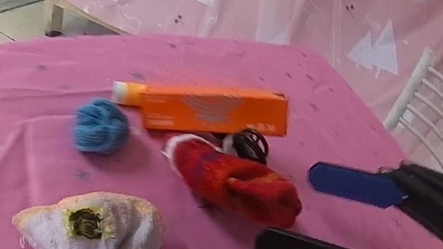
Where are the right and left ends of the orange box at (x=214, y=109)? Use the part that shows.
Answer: (x=287, y=111) and (x=139, y=111)
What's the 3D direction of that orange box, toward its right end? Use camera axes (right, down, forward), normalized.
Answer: (1.00, -0.01, -0.01)
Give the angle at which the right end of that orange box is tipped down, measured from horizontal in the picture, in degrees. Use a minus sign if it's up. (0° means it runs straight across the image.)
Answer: 0
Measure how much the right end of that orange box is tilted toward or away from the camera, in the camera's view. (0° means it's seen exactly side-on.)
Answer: toward the camera by 2 degrees
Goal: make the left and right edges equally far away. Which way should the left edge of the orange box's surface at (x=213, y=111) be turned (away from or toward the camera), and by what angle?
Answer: turn it toward the camera by 1 degree
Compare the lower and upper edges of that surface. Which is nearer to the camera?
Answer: the upper edge
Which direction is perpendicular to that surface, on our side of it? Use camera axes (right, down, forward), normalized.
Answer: (0.00, 0.26, -0.97)
